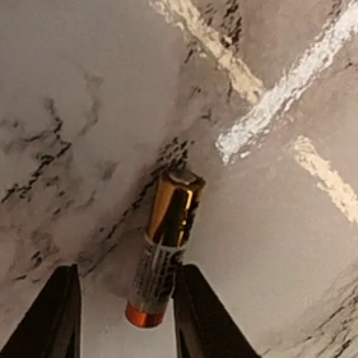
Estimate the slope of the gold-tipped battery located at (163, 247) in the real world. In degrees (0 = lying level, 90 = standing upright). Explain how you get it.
Ends: upper (184, 167); lower (140, 327)
Axis, lower to upper (right, down, forward): x=0.21, y=-0.89, z=-0.41
Up: x=0.15, y=0.43, z=-0.89
Result: 1°
